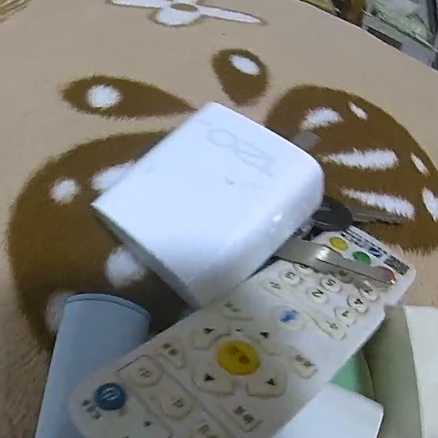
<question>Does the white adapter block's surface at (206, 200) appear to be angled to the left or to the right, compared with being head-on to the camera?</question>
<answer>Left.</answer>
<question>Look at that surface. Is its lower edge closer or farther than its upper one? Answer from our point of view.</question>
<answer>Closer.</answer>
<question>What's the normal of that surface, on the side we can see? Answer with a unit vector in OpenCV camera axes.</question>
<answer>[-0.12, -0.50, -0.86]</answer>
